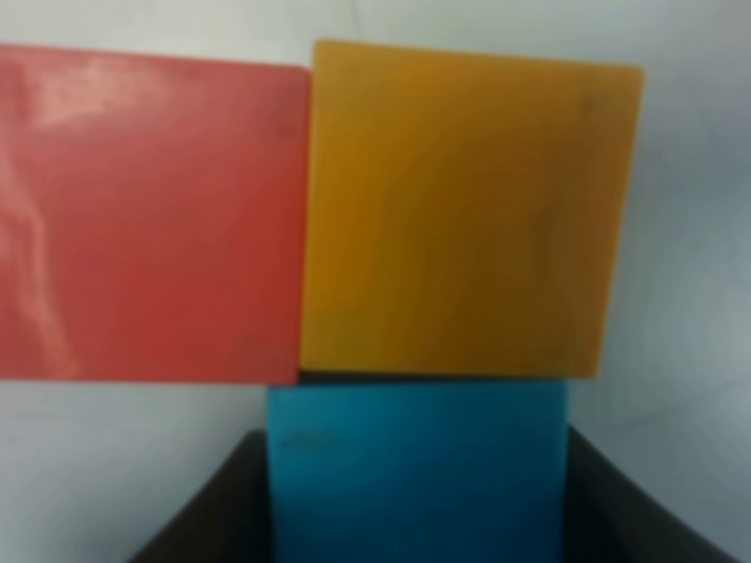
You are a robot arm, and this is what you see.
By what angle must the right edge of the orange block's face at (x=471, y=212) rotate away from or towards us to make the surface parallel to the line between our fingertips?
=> turn it towards us by 1°
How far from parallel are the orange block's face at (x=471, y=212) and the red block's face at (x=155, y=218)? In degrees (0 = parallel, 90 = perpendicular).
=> 1°
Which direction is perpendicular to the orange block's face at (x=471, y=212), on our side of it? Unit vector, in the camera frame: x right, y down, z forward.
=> [0.05, 0.18, -0.98]
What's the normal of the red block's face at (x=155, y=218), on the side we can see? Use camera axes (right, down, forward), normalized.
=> [0.03, 0.18, -0.98]
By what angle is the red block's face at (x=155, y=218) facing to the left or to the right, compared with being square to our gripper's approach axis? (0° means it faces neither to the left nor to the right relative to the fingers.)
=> 0°
